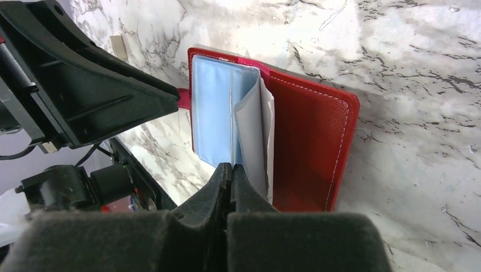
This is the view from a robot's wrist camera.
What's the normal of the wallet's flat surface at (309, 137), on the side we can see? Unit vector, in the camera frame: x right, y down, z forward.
[-0.66, 0.30, -0.68]
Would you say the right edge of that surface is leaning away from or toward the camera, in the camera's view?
Toward the camera
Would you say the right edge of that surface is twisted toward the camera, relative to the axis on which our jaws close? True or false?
True
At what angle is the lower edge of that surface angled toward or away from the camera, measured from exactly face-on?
Away from the camera by 20 degrees
